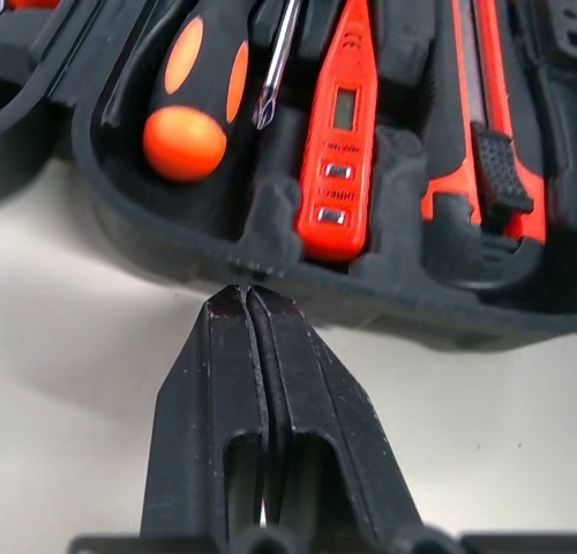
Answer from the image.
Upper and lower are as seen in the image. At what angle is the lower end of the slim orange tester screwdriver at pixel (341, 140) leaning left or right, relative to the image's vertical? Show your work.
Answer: Ends: lower (330, 261); upper (354, 0)
Result: 5° left
